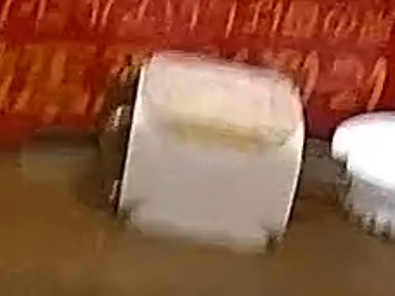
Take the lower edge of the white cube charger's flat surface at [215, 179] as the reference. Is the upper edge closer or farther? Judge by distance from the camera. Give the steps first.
Normal (right, down, forward): x=-0.01, y=0.37, z=-0.93
Result: closer

